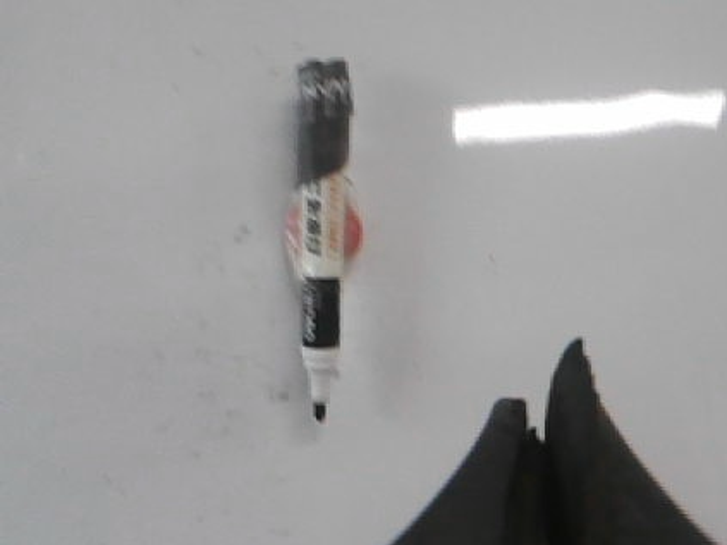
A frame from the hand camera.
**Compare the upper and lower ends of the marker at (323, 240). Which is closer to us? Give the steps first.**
Ends: upper (325, 59); lower (319, 420)
Axis, lower to upper (right, down, forward): [0.02, -0.98, -0.17]
Result: upper

